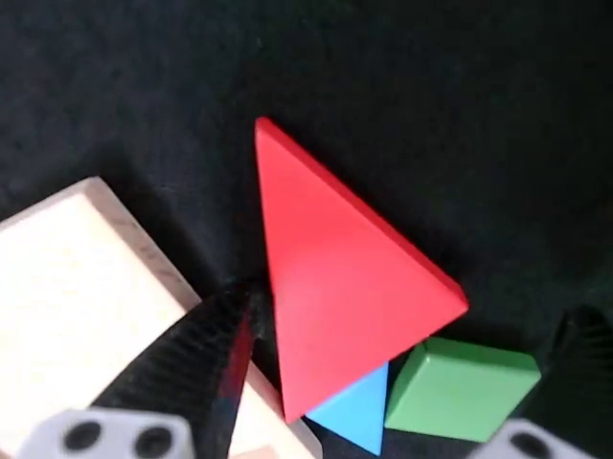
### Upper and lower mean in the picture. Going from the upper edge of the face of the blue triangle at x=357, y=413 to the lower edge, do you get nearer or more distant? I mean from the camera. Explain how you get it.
Normal (right, down, forward): x=-0.03, y=0.53, z=-0.85
Result: more distant

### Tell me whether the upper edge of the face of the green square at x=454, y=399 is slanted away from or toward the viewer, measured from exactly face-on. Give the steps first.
Normal (right, down, forward): x=0.00, y=0.55, z=-0.84
Result: toward the viewer

